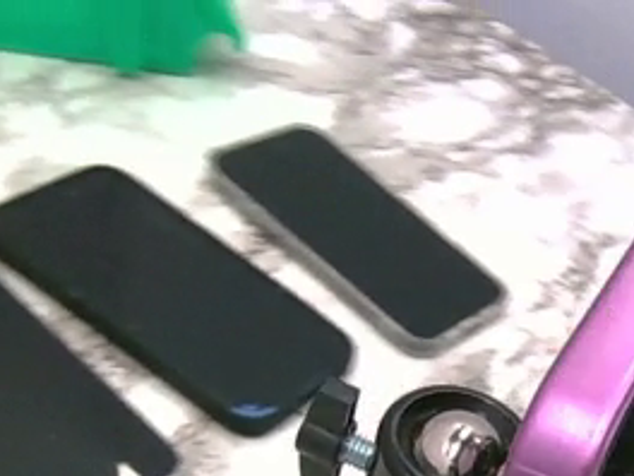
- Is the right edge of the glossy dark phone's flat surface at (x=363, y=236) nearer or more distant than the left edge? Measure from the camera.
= more distant
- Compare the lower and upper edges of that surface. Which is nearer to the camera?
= lower
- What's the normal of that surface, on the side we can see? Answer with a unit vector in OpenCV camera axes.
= (0.18, -0.77, -0.61)
